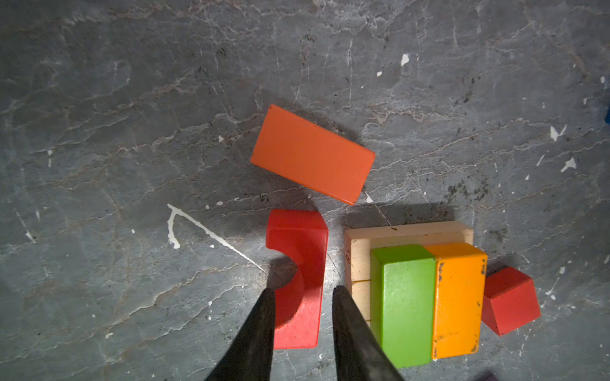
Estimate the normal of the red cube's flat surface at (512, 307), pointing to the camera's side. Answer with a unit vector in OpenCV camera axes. x=0.08, y=0.20, z=-0.98
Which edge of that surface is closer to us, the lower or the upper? upper
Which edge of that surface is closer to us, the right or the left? left
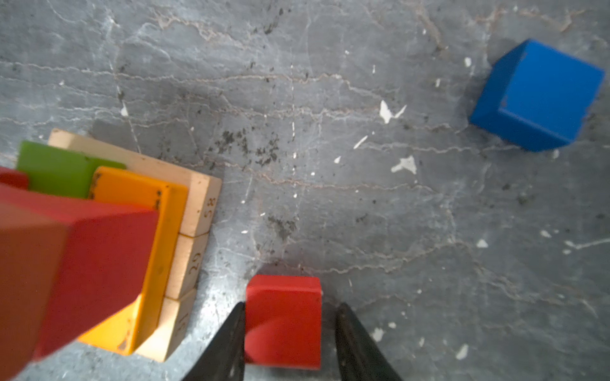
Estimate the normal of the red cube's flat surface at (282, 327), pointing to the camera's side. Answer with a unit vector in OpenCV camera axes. x=0.04, y=-0.05, z=-1.00
